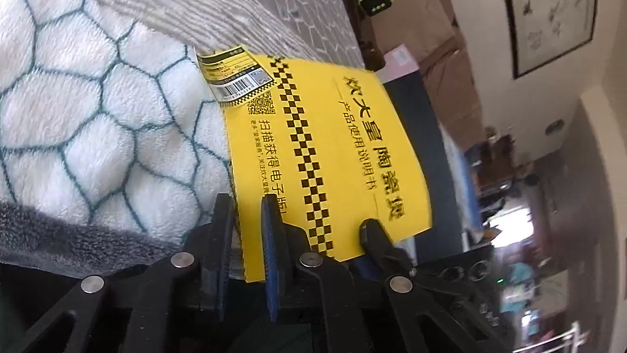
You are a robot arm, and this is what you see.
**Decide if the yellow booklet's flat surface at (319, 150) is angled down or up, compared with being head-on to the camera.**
up

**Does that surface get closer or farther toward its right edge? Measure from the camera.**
farther

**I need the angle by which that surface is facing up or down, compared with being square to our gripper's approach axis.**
40 degrees up

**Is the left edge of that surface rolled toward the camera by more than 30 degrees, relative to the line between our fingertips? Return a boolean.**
false

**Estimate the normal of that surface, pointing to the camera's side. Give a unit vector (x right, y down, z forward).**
x=0.48, y=-0.27, z=-0.84

